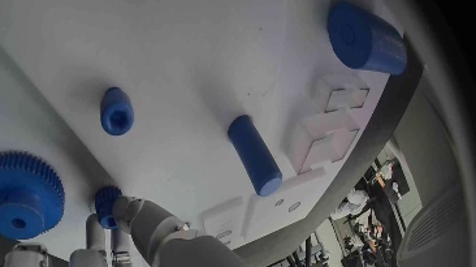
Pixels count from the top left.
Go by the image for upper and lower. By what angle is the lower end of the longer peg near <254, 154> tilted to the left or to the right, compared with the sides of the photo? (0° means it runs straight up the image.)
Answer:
to the right by 29 degrees
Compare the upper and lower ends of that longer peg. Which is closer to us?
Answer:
the lower end
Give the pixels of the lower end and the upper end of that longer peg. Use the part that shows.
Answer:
<273, 191> and <234, 119>
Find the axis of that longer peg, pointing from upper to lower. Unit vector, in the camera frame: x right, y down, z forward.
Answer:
[0.47, 0.65, -0.60]
